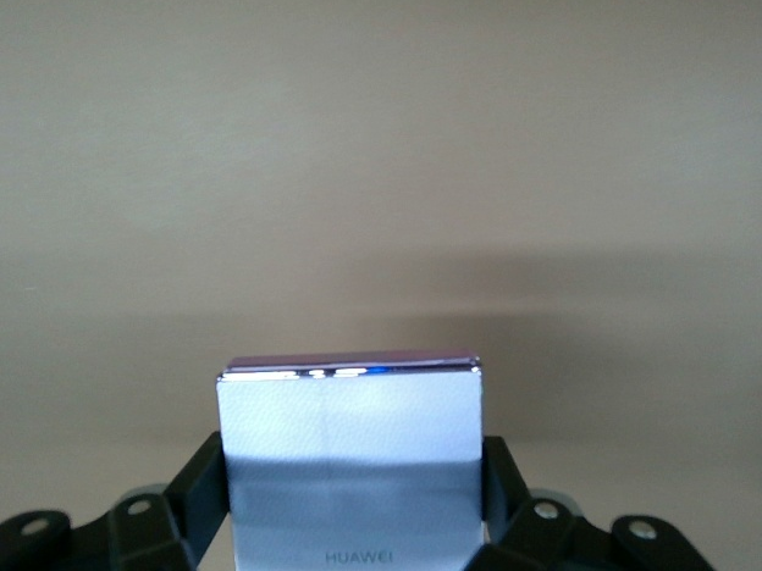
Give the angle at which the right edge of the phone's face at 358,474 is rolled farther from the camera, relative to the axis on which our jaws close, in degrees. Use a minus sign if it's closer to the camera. -3
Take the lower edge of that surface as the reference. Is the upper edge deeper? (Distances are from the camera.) no
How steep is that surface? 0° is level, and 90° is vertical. 4°
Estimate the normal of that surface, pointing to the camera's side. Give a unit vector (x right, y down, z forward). x=-0.06, y=0.10, z=-0.99
